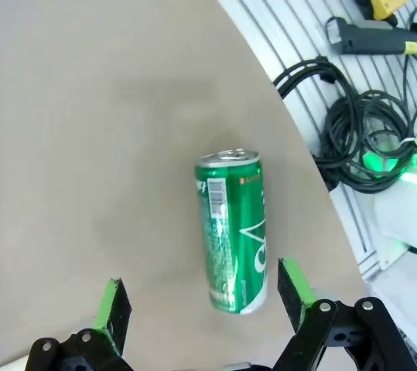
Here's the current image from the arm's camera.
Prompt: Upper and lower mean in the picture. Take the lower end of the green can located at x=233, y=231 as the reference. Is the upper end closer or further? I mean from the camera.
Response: closer

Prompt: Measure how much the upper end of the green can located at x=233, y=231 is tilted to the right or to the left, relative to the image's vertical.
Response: 4 degrees left

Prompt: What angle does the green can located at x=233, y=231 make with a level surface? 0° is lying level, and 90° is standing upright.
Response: 0 degrees

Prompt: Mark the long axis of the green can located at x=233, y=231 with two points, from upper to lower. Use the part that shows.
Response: x=226, y=150 and x=239, y=314

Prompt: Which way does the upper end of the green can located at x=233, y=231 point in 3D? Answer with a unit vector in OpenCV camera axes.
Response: (-0.11, -0.96, -0.24)

